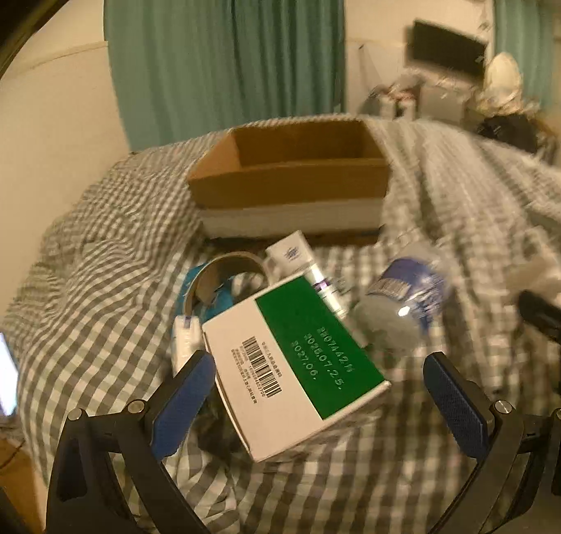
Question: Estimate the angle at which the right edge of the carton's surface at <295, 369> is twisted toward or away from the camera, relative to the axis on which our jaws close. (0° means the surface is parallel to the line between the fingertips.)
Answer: 7 deg toward

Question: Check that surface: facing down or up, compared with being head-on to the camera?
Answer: up

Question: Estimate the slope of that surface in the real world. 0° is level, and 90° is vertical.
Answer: 3 deg

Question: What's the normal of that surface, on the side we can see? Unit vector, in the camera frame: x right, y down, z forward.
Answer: (-0.22, -0.67, -0.71)

